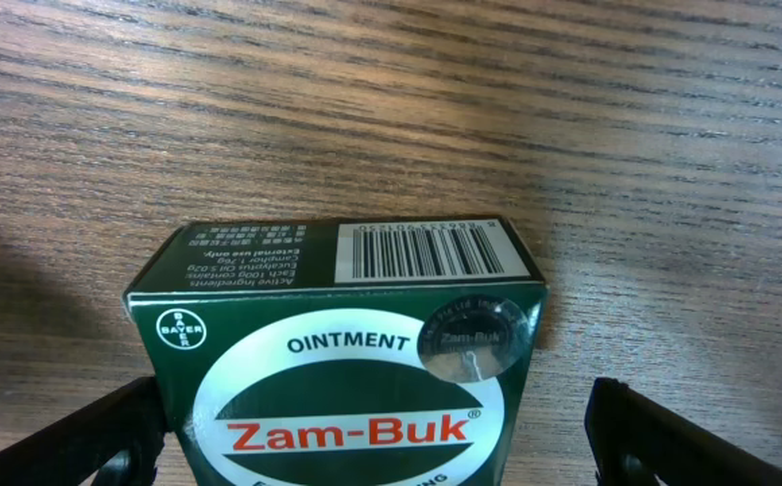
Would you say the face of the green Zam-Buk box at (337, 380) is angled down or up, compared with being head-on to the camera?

Down

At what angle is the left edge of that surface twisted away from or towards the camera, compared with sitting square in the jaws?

Towards by 2°

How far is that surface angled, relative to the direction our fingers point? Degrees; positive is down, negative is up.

2

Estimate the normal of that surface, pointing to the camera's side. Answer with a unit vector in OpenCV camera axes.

x=0.05, y=0.47, z=-0.88

